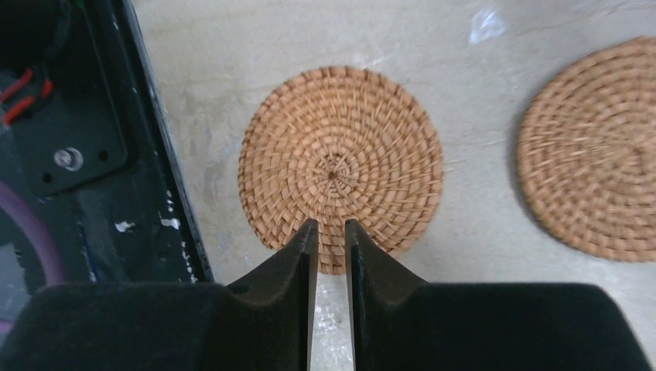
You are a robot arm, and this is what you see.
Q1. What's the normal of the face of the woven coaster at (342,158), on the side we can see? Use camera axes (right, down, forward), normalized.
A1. (-0.21, 0.01, -0.98)

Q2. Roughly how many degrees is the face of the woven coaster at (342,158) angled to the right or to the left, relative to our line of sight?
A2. 10° to the left.

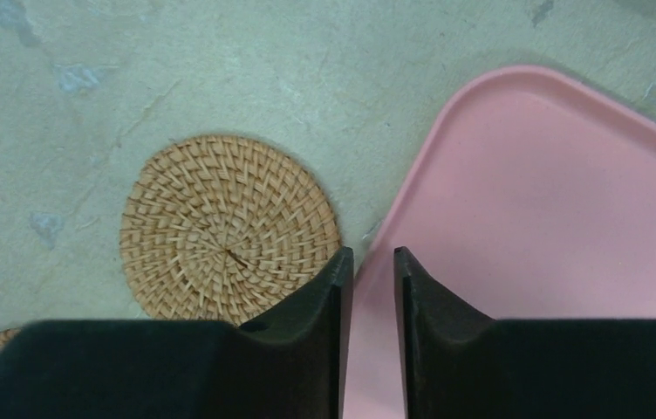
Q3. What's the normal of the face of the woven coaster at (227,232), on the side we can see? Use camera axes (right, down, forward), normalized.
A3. (-0.17, 0.16, -0.97)

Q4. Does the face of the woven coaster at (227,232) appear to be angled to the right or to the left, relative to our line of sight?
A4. To the left.

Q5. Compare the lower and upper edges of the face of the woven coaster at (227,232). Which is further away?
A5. The lower edge.

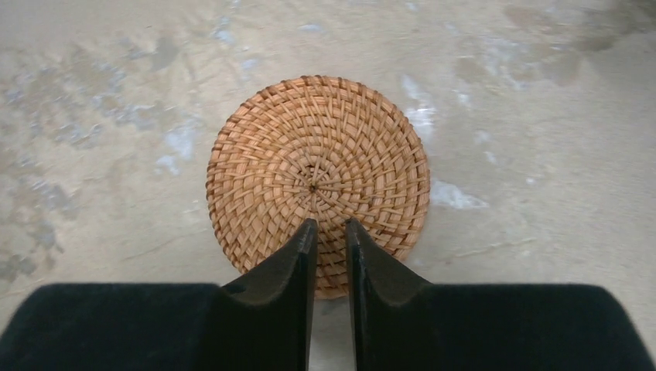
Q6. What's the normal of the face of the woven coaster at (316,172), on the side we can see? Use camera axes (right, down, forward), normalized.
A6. (-0.10, -0.10, -0.99)

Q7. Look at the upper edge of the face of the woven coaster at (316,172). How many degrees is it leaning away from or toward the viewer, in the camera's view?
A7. 8° away from the viewer.

